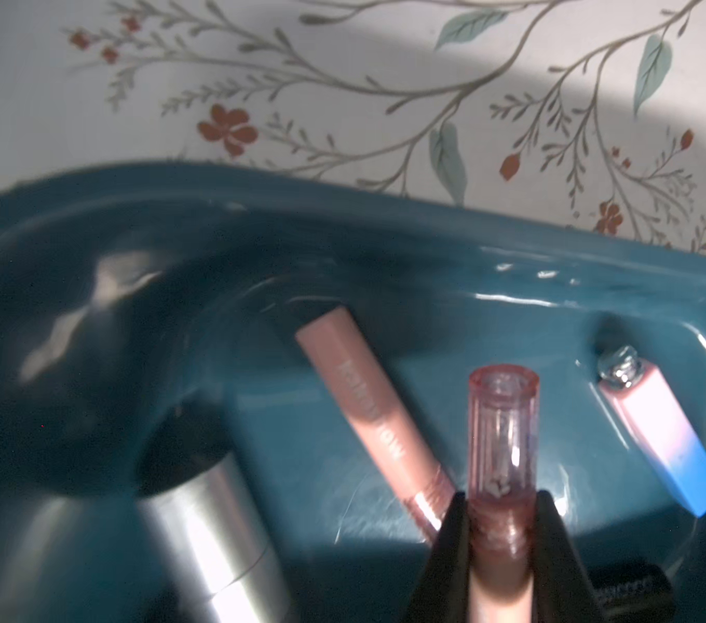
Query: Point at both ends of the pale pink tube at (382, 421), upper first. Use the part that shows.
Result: (320, 316) and (447, 530)
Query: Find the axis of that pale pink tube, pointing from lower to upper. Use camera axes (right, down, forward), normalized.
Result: [-0.49, -0.87, -0.01]
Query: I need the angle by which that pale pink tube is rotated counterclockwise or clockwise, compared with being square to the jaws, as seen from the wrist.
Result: 27 degrees CCW
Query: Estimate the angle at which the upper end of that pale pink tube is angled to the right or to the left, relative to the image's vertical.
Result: 31 degrees left
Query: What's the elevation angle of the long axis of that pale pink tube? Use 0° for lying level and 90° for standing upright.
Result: 1 degree
